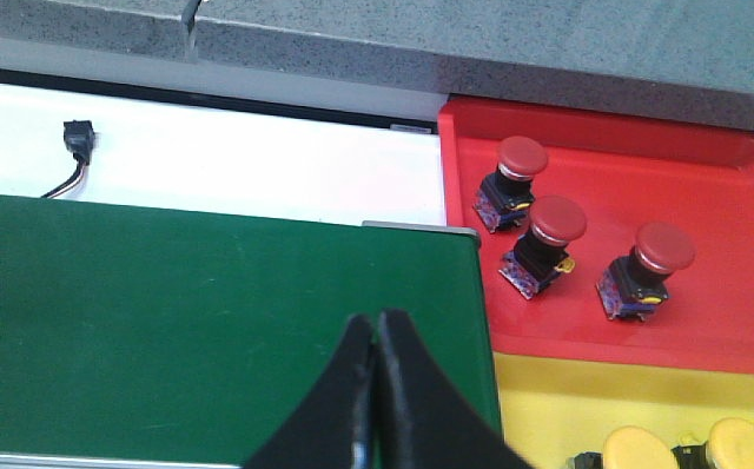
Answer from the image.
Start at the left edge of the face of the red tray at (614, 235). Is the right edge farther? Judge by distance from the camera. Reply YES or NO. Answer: YES
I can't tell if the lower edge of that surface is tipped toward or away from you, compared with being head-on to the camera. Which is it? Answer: toward me
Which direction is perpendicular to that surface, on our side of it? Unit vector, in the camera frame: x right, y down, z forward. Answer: [0.12, -0.61, -0.78]
